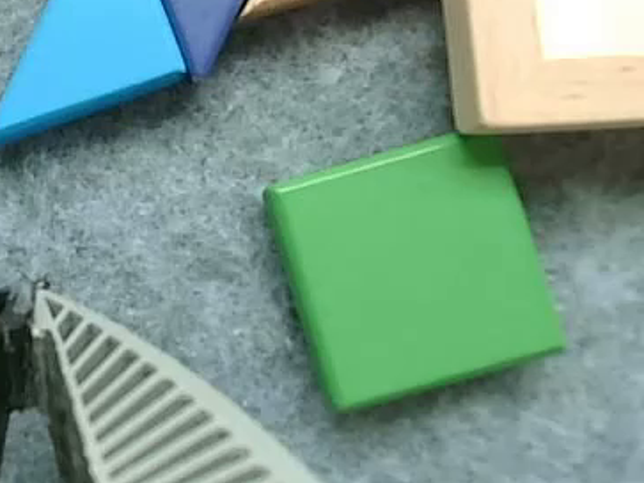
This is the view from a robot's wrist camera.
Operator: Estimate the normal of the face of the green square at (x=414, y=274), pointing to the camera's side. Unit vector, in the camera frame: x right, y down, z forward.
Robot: [0.23, -0.02, -0.97]
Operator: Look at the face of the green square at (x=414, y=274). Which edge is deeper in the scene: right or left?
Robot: The right edge
